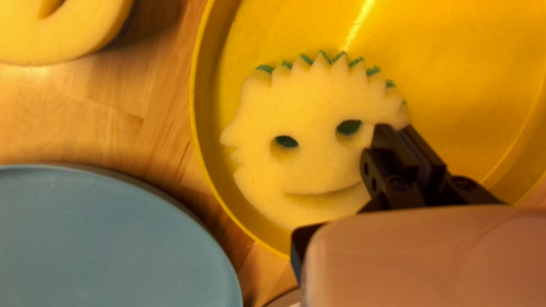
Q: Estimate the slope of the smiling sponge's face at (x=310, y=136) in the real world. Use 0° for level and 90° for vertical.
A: 10°
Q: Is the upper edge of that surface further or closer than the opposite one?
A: Closer
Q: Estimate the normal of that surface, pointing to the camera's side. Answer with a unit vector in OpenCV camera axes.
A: [-0.07, 0.42, -0.90]
